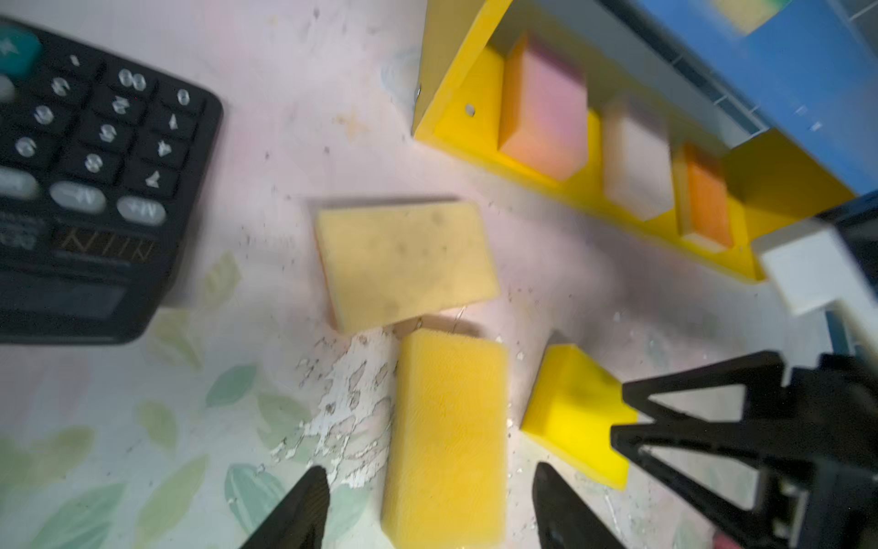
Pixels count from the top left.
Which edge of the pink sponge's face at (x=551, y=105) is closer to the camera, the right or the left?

The left edge

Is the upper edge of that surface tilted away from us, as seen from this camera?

Yes

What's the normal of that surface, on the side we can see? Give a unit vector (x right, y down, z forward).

(0.41, -0.27, -0.87)

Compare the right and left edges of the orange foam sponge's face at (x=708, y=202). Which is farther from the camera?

The right edge

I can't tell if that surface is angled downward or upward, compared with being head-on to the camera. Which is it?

Upward

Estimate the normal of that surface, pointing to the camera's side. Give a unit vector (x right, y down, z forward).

(0.36, -0.22, -0.91)

